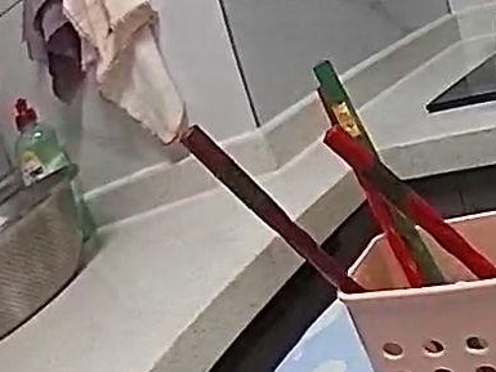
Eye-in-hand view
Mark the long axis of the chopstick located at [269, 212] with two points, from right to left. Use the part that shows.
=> [355, 293] and [186, 130]
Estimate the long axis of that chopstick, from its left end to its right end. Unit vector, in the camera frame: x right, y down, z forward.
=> x=0.71, y=0.66, z=0.26
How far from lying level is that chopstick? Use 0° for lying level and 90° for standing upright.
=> 67°
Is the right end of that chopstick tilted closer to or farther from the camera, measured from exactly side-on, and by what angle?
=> 18° farther
